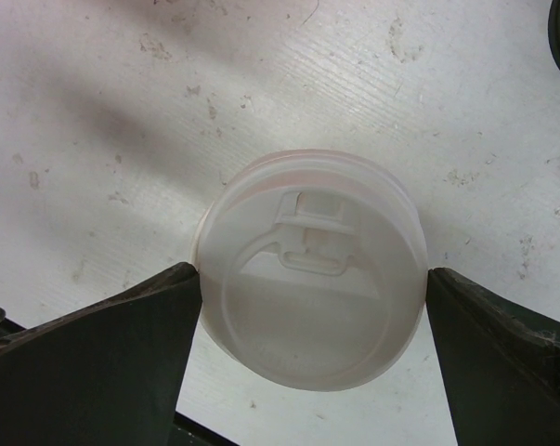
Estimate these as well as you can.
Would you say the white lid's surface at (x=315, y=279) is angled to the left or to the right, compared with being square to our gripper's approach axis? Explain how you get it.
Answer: Normal (right, down, forward): [-0.22, 0.25, -0.94]
Fingers: [0.06, -0.77, 0.64]
Result: Left
